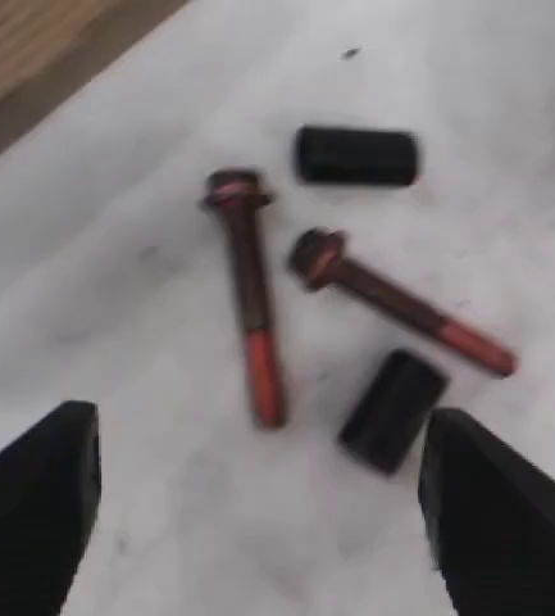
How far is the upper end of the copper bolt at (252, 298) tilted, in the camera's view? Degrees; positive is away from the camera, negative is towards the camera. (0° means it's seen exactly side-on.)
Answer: 3
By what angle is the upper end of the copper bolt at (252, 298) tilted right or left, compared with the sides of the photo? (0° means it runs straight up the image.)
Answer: left by 8 degrees
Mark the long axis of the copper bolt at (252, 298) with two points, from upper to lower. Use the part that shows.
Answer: (233, 168) and (272, 429)
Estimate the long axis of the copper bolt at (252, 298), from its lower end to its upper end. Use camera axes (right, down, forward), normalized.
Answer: x=-0.15, y=-0.99, z=0.02
